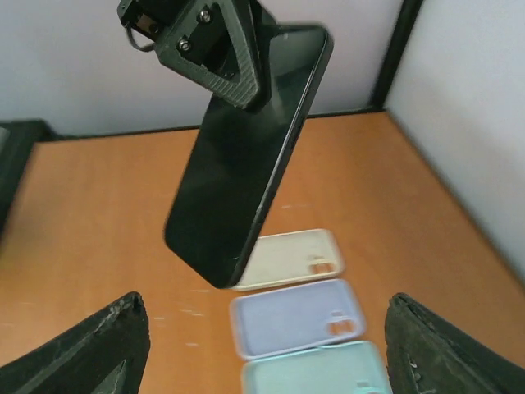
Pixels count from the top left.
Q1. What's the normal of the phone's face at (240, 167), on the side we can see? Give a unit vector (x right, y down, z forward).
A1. (-0.60, -0.17, -0.78)

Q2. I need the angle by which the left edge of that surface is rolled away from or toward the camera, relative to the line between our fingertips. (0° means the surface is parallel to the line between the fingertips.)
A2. Away from the camera by 36°

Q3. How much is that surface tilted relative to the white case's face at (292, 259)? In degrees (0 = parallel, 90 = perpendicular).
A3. 48°

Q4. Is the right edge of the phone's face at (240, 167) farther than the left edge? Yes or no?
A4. No

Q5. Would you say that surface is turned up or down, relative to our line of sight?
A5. Up

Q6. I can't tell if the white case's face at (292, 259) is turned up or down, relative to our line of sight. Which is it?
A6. Up

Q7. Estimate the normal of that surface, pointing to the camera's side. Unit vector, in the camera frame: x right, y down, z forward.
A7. (0.06, -0.66, -0.75)

